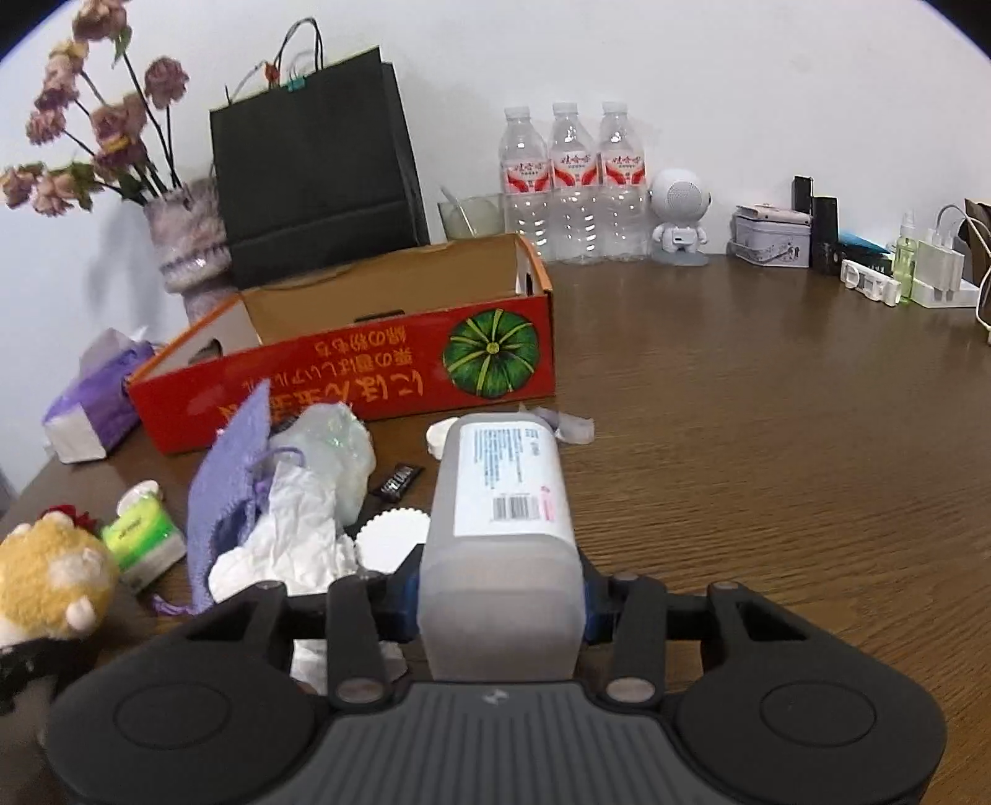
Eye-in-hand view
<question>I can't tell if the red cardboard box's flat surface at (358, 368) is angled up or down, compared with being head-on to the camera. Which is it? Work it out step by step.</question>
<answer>Normal (right, down, forward): [0.03, 0.54, -0.84]
Result: Down</answer>
